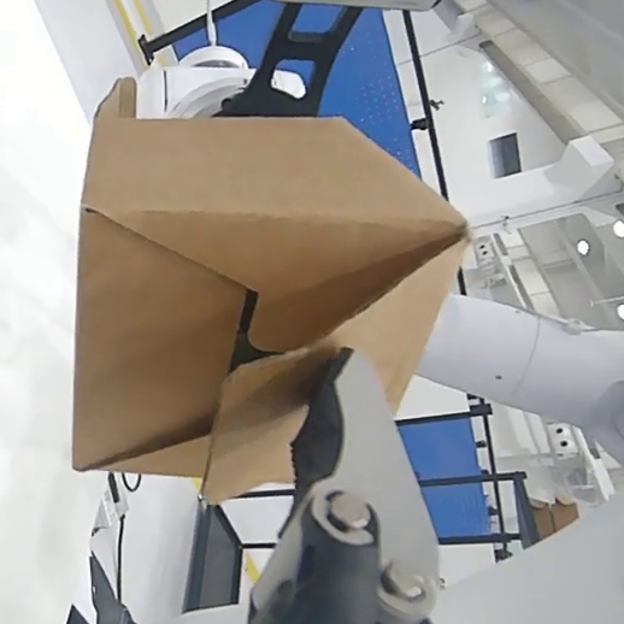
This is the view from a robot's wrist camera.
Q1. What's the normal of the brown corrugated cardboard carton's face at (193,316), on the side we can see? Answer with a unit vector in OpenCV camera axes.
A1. (0.19, 0.60, -0.78)

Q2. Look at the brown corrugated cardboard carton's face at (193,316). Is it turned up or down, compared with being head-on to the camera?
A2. down

